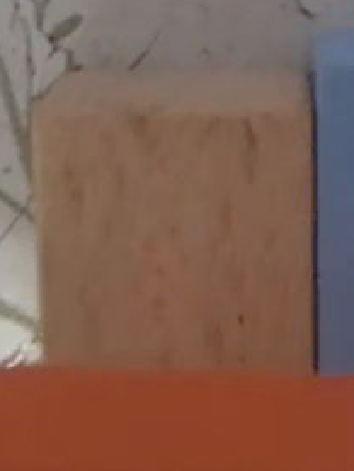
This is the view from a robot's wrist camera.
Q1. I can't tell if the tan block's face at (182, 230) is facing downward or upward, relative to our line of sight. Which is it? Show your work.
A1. Normal (right, down, forward): [-0.12, 0.36, -0.93]
Result: downward

